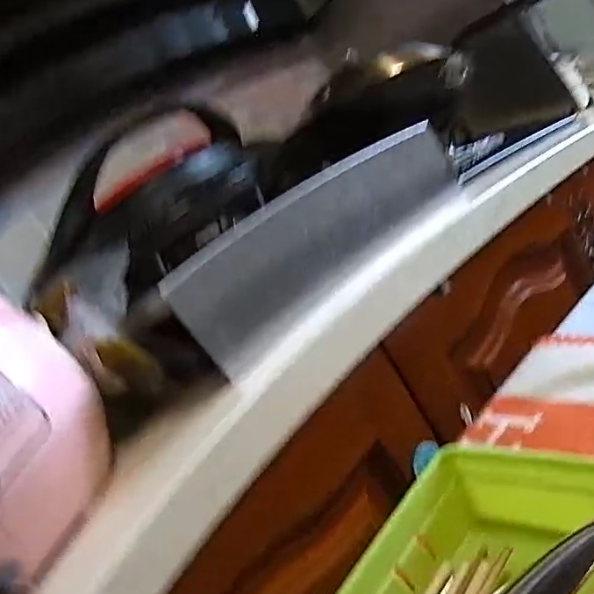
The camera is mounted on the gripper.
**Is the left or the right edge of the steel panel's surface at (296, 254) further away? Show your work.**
Normal (right, down, forward): [0.58, -0.16, -0.80]
Result: Right

